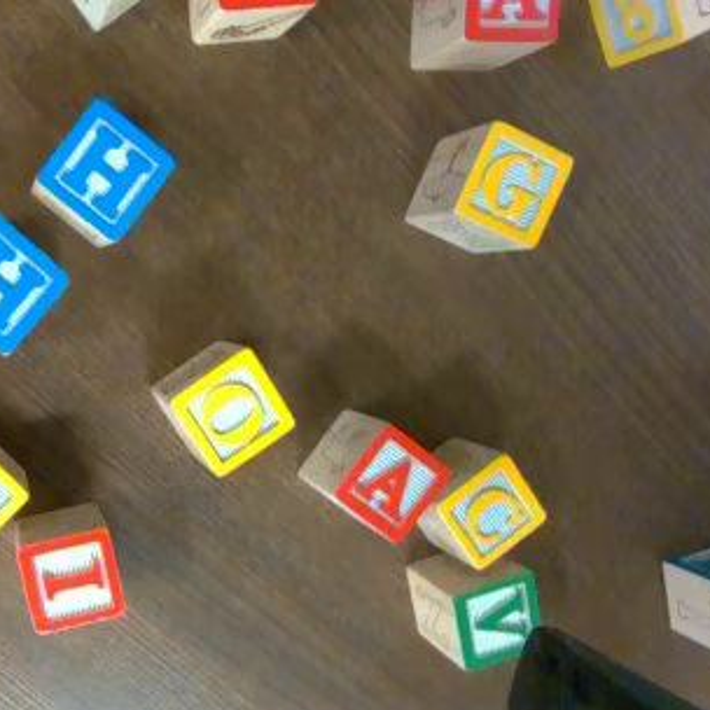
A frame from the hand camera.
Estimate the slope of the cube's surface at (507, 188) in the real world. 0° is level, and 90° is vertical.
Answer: 1 deg
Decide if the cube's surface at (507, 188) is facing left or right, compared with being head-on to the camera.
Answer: right
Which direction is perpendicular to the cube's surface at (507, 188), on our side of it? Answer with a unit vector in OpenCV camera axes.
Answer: [0.43, 0.06, -0.90]
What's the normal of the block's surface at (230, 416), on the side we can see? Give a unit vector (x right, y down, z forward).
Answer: [0.43, 0.09, -0.90]
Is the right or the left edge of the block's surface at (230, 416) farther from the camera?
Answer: right
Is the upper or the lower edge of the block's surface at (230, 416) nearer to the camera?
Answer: upper
